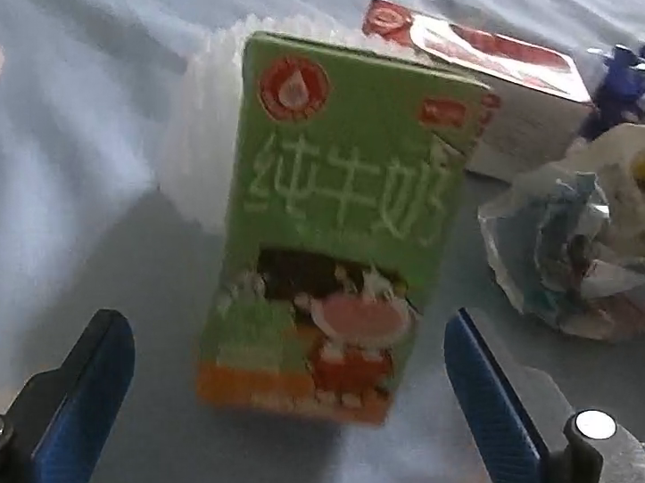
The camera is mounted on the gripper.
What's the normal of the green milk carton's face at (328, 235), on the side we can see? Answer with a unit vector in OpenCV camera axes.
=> [0.04, 0.40, -0.92]
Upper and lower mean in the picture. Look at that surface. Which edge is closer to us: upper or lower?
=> upper
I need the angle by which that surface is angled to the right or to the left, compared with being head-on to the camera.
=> 3° right
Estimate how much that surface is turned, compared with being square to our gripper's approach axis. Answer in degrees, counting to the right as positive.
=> -2
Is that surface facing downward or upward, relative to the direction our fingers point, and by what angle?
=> 2° down
